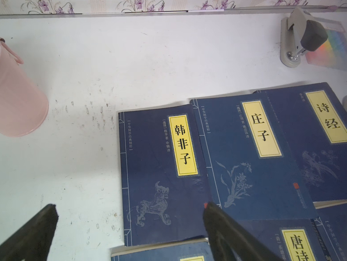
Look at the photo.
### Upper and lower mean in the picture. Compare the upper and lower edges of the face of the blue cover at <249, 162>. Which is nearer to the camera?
lower

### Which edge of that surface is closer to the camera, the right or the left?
left

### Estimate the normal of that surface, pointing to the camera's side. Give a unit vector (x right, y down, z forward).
(0.26, -0.35, -0.90)

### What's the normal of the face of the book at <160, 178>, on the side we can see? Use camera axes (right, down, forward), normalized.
(0.24, -0.33, -0.91)

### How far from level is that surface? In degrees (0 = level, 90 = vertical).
3°

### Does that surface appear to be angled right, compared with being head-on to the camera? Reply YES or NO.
YES

